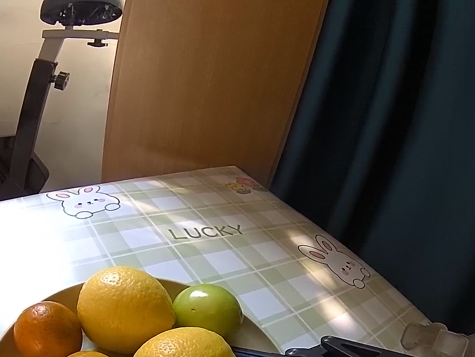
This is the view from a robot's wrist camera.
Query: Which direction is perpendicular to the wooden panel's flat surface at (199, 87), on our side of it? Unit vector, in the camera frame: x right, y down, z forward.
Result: [0.17, 0.42, -0.89]
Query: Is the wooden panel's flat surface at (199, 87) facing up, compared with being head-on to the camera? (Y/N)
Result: N
